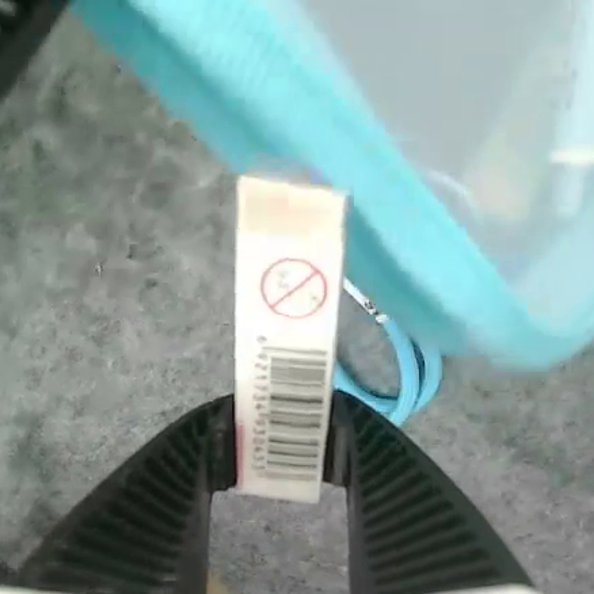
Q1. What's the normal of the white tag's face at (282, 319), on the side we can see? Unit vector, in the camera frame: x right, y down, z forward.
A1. [0.01, 0.48, -0.88]

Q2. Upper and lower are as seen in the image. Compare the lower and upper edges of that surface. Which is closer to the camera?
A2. the upper edge

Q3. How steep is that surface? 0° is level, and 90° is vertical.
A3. 8 degrees

